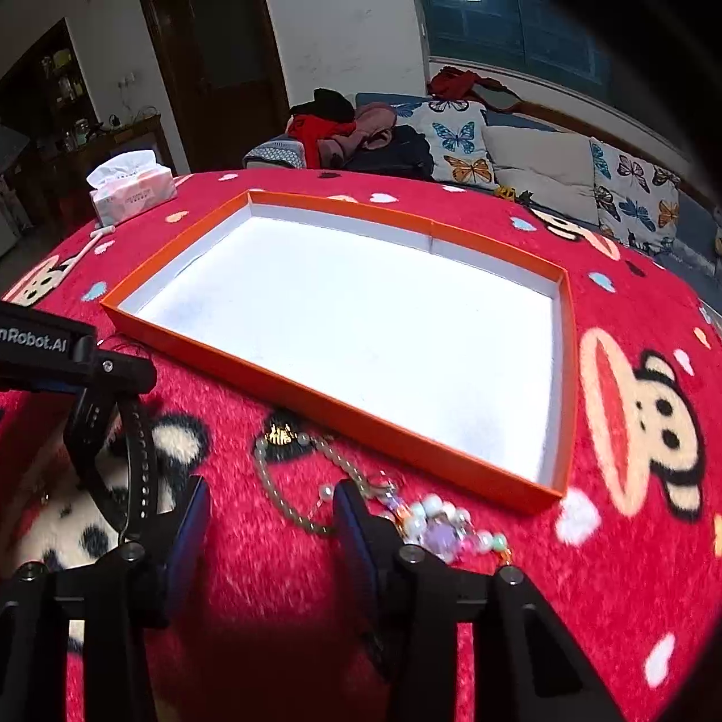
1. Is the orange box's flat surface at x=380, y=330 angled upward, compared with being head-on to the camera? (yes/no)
yes
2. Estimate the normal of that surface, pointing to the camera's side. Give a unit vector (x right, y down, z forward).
(0.04, -0.66, -0.75)
